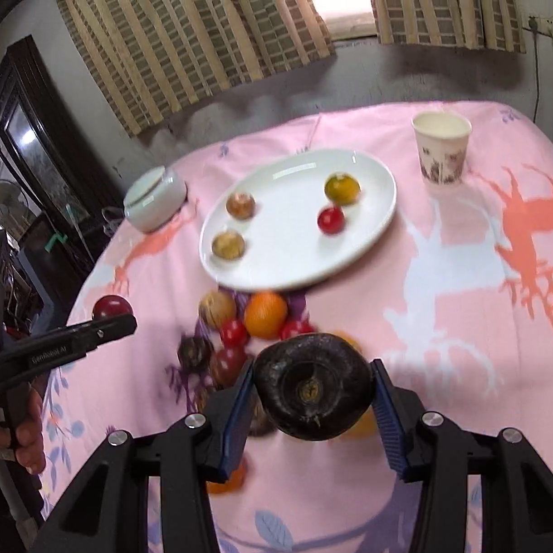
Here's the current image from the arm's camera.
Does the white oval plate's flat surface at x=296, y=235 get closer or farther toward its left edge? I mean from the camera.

Farther.

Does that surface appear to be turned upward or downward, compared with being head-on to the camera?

Up.

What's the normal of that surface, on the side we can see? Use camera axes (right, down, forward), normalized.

x=-0.40, y=-0.58, z=-0.71

